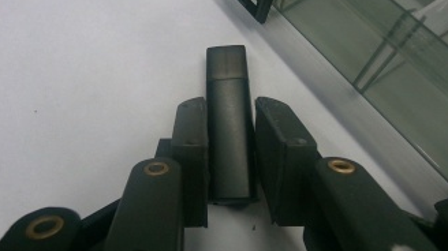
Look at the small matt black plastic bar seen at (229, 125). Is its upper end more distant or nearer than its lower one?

more distant

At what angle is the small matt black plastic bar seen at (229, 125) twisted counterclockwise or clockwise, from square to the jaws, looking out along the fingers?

CCW by 2°

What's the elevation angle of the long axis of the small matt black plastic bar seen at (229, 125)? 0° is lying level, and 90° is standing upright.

1°

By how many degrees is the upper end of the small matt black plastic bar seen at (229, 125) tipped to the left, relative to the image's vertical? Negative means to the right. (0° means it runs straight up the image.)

3

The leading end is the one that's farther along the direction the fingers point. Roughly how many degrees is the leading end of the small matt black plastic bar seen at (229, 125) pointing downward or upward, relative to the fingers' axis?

up by 52°

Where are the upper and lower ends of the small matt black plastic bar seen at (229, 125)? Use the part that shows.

(225, 46) and (233, 204)

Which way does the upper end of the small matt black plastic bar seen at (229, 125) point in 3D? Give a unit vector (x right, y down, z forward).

x=-0.04, y=-0.94, z=0.35

